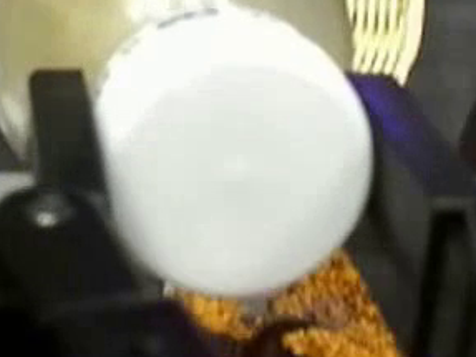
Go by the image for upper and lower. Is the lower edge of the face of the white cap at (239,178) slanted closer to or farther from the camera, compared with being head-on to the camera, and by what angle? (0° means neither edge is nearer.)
5° farther.

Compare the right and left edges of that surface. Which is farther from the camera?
Right.

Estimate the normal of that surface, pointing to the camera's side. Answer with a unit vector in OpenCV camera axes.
(0.24, 0.08, -0.97)

